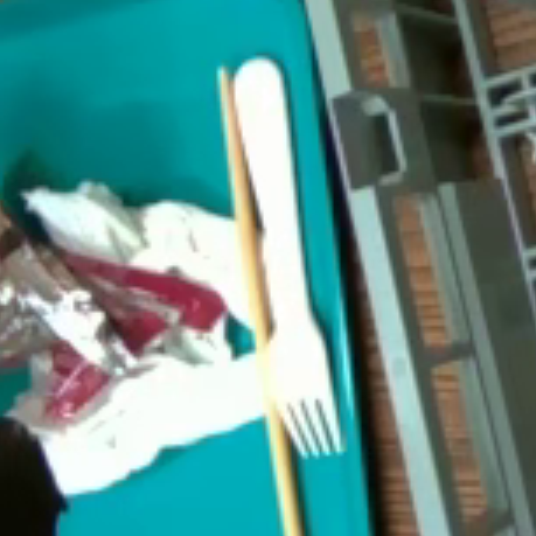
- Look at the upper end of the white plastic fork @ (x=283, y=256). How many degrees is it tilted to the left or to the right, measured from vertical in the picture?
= 8 degrees left
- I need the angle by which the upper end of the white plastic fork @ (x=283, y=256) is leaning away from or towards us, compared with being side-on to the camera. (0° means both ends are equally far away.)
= 4 degrees away
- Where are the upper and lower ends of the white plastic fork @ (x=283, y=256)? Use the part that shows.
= (x=255, y=61) and (x=313, y=458)
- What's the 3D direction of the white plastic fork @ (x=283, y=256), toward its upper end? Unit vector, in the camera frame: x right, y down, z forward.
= x=-0.16, y=-0.99, z=0.06
